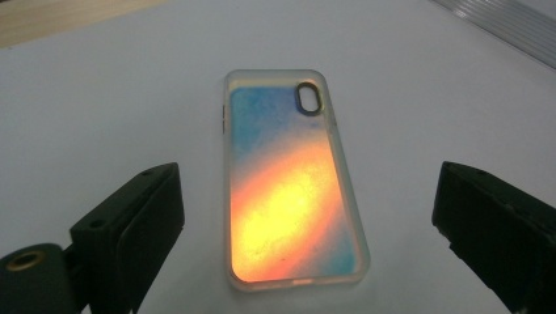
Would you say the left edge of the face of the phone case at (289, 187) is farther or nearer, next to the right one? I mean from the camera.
Nearer

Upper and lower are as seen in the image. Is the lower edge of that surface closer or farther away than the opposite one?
Closer

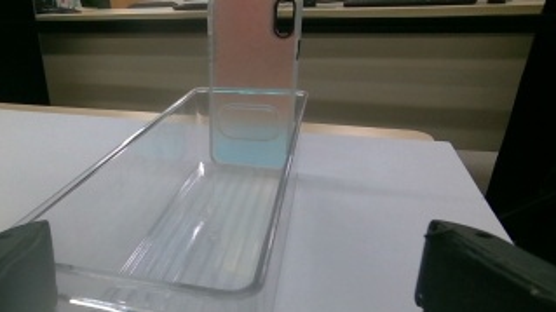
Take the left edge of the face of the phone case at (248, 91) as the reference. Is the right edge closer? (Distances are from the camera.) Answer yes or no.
Yes

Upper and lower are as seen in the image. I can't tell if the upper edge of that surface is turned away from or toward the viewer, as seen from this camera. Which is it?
Toward

